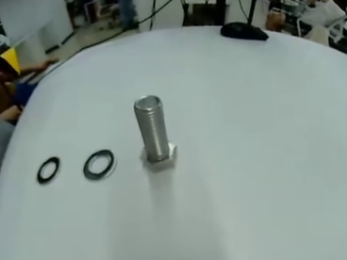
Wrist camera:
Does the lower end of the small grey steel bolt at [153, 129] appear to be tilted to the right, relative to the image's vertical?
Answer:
Yes
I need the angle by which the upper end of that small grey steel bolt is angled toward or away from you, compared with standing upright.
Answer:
Away from me by 2 degrees
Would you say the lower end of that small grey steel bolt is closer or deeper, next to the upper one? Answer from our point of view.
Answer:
Deeper
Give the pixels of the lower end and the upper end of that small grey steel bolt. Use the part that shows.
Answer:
[160, 161] and [145, 96]
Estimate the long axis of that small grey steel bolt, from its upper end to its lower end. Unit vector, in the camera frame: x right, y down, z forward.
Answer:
(0.09, 0.72, 0.69)
